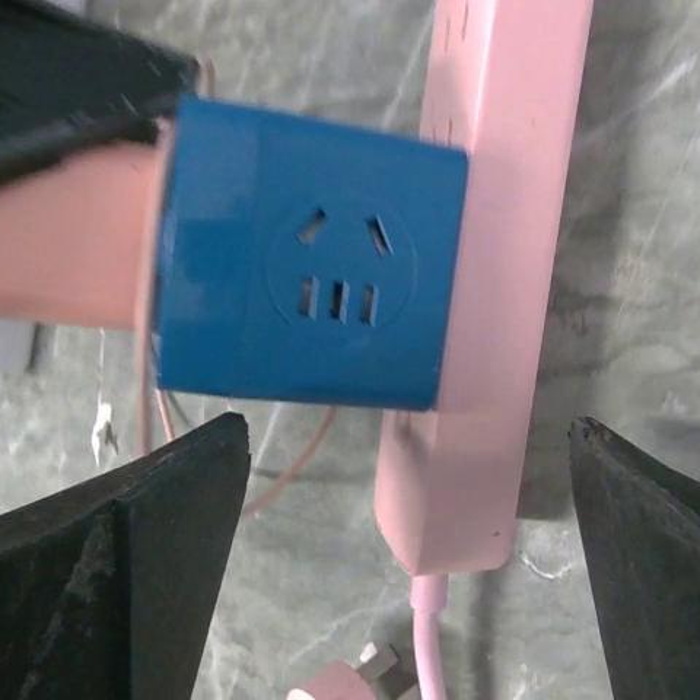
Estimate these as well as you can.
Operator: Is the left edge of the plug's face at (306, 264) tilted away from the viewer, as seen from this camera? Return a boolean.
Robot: false
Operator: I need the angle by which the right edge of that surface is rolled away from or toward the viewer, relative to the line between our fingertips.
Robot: away by 19 deg
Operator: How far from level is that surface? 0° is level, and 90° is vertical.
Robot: 51 deg
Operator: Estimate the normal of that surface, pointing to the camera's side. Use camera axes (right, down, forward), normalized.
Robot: (0.20, 0.13, -0.97)
